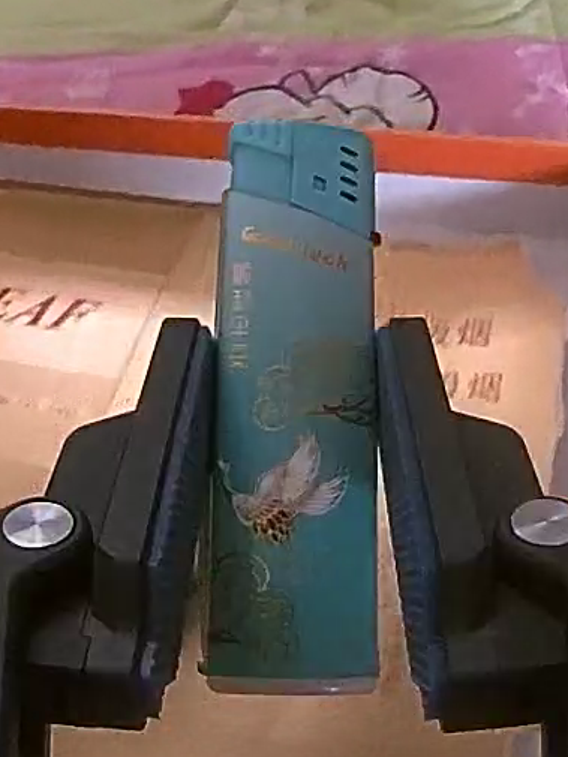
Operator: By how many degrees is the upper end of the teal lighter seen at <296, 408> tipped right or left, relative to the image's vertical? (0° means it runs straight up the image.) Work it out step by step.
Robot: Ends: upper <296, 122>; lower <297, 691>
Result: 0 deg
